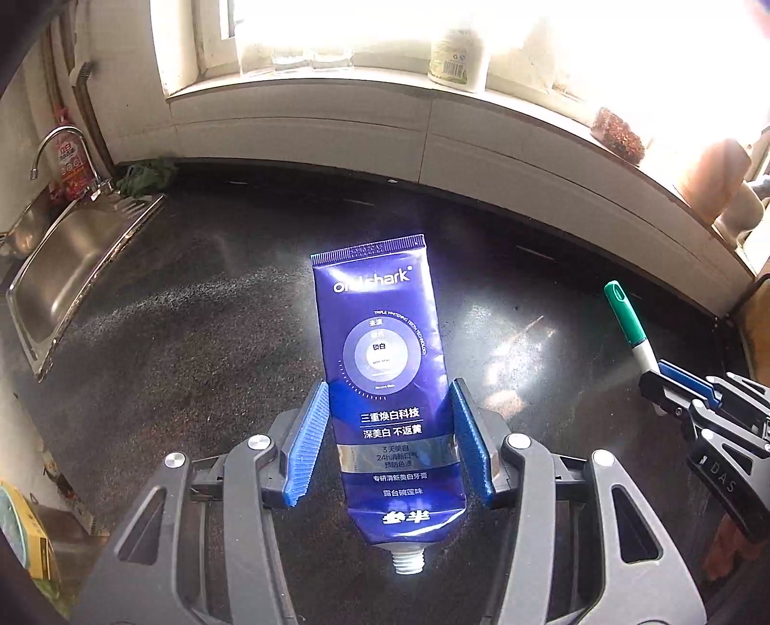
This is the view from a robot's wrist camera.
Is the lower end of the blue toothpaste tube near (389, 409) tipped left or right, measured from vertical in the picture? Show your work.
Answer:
Ends: lower (418, 572); upper (363, 241)
Result: right
